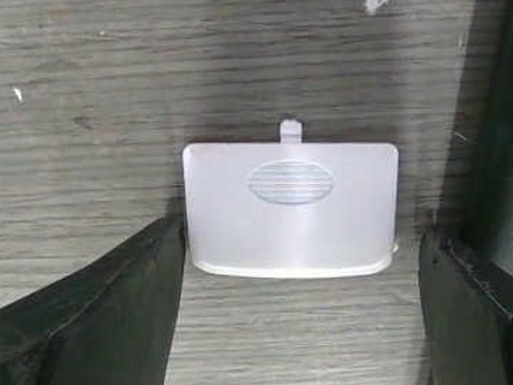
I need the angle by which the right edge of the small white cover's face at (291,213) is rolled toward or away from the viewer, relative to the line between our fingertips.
2° toward.
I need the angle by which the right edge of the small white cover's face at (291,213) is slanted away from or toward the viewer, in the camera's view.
4° toward.
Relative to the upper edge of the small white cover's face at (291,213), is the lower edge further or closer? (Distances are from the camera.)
Further.
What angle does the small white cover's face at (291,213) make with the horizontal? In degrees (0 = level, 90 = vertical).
10°.
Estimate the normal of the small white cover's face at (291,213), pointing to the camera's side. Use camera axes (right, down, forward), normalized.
[-0.12, 0.33, -0.94]
